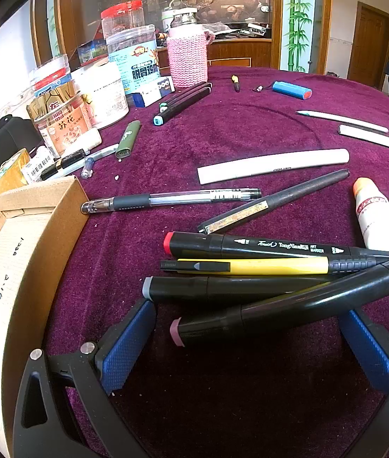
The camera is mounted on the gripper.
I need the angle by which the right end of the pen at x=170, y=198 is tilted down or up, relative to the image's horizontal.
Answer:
5° up
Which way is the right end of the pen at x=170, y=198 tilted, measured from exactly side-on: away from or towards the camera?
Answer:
towards
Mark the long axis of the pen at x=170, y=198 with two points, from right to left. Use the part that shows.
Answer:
x=261, y=193 and x=81, y=209
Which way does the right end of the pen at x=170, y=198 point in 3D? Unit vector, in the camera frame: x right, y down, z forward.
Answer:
[0.99, -0.06, -0.09]
